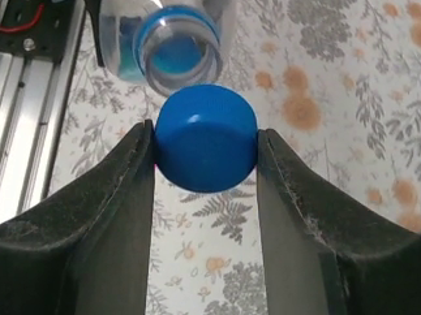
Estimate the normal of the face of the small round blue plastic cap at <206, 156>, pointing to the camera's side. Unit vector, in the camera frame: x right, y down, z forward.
[0.01, 0.62, -0.78]
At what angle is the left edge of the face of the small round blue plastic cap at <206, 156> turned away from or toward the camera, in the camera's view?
toward by 1°
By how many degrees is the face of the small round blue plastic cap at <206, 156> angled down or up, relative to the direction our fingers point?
up by 21°
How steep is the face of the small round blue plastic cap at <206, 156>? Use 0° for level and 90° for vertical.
58°
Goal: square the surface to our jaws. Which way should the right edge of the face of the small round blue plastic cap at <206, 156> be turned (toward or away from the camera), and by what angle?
turn it toward the camera by 1°
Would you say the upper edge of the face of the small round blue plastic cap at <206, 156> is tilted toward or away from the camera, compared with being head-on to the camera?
toward
